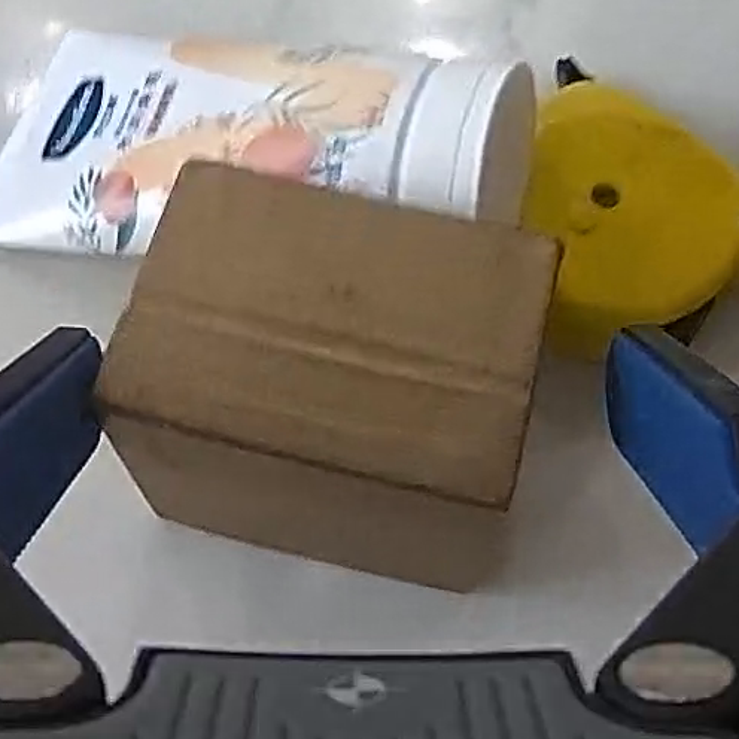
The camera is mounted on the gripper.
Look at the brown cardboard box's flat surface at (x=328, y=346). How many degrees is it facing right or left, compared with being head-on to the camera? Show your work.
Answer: Normal (right, down, forward): [0.00, -0.36, -0.93]
Result: 2 degrees left
